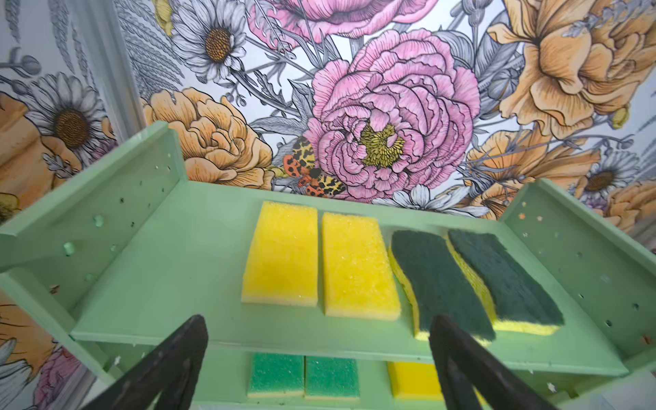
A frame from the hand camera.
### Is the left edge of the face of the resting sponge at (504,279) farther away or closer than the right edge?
Closer.

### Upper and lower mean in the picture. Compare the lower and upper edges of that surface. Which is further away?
Upper.

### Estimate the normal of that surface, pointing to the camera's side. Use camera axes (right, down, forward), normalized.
x=0.15, y=-0.78, z=-0.61

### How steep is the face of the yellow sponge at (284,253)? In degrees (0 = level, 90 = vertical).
1°.

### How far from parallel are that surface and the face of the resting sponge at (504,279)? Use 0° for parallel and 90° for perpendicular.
2°.

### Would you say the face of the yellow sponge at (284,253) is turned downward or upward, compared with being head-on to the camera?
Up.

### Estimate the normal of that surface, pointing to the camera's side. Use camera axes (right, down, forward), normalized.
x=0.17, y=-0.76, z=-0.63

